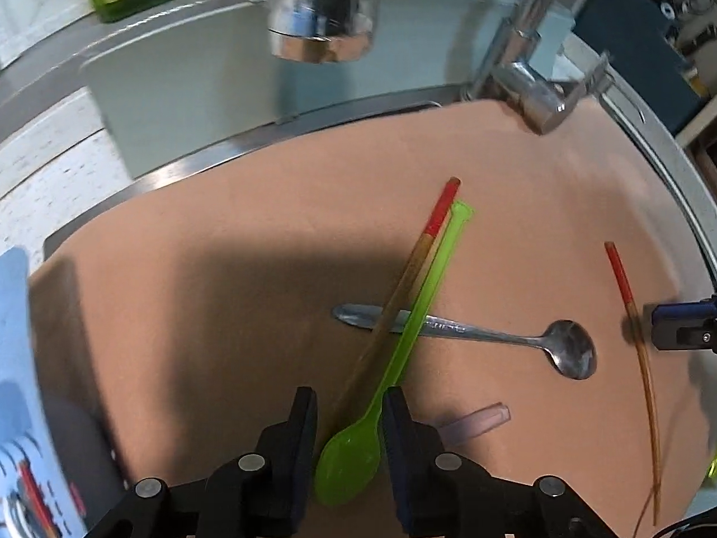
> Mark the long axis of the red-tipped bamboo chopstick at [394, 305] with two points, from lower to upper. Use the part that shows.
[327, 431] and [456, 177]
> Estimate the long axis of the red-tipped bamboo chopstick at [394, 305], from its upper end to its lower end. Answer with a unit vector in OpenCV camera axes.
x=-0.46, y=0.79, z=-0.41
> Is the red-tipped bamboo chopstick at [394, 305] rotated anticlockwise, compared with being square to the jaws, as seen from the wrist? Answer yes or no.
no
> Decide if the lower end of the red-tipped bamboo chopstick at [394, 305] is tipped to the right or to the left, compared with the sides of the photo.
left
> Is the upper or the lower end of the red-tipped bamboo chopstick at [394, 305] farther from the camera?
upper
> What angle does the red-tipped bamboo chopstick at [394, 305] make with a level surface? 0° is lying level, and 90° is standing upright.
0 deg
